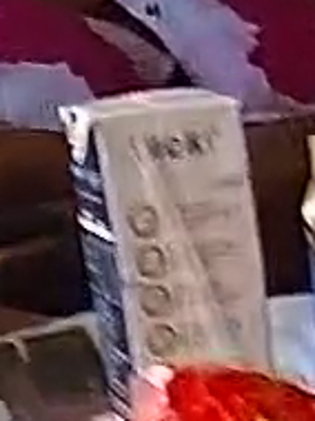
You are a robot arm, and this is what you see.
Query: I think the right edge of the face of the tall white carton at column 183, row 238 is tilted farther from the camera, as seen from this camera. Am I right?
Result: Yes
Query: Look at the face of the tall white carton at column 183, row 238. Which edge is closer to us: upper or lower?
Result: Upper
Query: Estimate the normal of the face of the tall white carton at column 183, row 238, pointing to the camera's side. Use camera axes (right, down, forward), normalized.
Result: [0.33, 0.15, -0.93]
